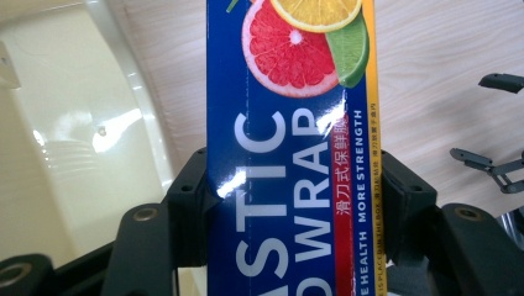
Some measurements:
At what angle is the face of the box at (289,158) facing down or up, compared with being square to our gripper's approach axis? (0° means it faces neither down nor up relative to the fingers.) 22 degrees up.
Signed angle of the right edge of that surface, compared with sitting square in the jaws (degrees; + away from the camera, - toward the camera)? 1
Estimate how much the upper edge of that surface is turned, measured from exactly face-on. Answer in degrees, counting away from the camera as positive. 2
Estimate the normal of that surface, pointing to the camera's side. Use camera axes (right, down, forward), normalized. x=0.01, y=-0.08, z=-1.00
